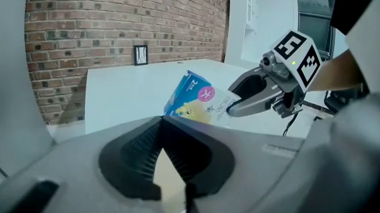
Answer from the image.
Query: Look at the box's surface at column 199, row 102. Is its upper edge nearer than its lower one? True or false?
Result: true
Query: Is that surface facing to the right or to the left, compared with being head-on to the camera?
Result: right
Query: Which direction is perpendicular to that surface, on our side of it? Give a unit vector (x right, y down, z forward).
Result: (0.22, 0.56, -0.80)
